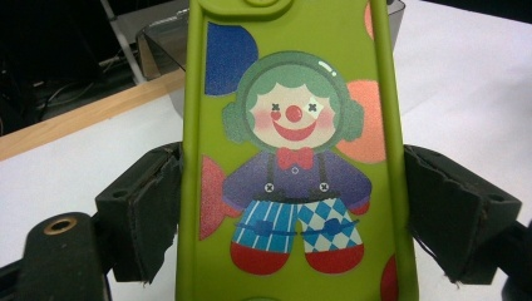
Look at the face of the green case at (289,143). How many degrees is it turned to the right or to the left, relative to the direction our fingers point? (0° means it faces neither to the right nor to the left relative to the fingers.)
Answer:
to the left by 1°
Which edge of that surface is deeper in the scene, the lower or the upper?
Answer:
the upper edge
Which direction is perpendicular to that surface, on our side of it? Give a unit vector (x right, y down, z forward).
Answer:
(-0.02, -0.17, -0.98)
